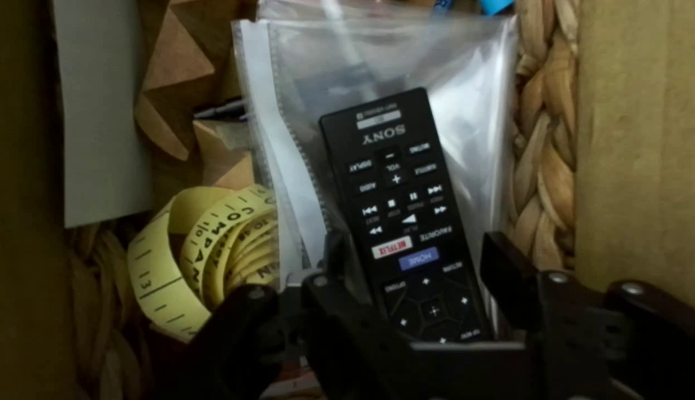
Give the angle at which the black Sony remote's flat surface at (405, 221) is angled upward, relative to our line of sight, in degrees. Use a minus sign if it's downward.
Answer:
-5
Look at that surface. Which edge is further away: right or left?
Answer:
the right edge
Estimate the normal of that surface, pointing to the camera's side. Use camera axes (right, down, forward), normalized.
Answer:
x=0.19, y=0.03, z=-0.98
